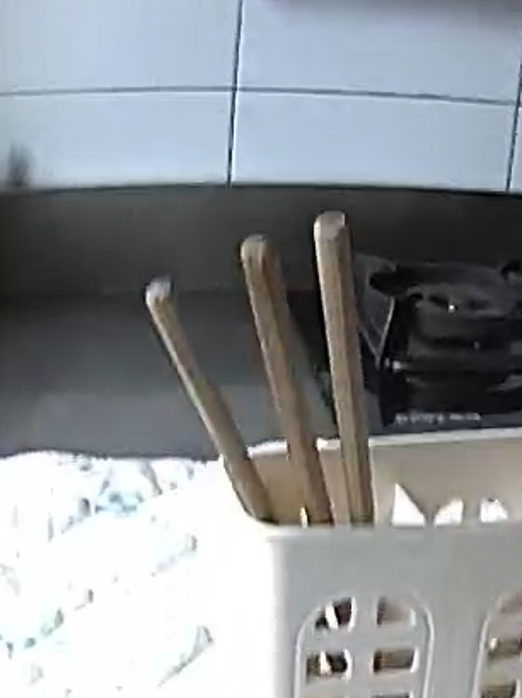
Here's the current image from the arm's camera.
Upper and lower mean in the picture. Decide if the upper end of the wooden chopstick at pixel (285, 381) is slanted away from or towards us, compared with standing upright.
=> towards us
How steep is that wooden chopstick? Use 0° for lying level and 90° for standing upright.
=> 64 degrees
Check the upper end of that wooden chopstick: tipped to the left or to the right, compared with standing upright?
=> to the left
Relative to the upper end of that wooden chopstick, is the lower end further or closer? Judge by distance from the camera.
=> further
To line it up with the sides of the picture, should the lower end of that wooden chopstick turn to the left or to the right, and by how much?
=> turn it to the left by 14 degrees
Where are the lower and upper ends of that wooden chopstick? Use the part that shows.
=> (322, 526) and (250, 235)
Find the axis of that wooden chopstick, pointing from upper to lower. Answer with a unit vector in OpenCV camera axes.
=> (0.20, 0.73, 0.65)
